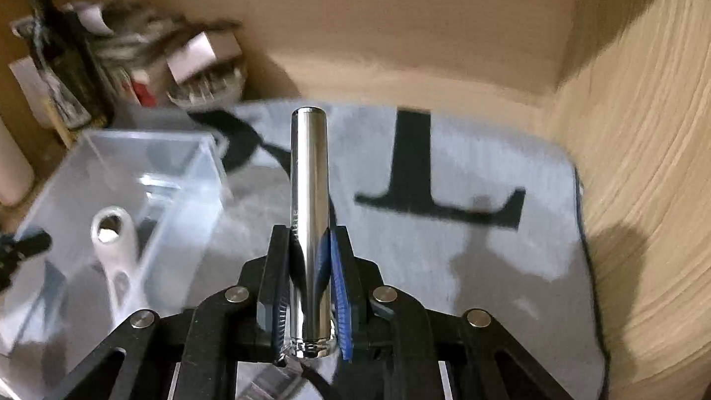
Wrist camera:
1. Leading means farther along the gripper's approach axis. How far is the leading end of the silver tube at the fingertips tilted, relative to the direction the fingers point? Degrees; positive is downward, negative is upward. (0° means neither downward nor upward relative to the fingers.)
-51
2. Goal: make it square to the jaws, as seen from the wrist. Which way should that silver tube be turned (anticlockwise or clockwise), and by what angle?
0 degrees.
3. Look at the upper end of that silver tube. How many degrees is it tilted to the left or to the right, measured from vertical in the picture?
0 degrees.
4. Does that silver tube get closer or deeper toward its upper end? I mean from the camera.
Deeper.
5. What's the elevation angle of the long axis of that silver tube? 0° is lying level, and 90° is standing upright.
21 degrees.
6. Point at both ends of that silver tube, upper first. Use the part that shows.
(310, 107) and (309, 357)
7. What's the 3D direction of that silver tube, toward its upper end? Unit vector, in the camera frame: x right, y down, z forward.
x=-0.05, y=-0.96, z=0.28
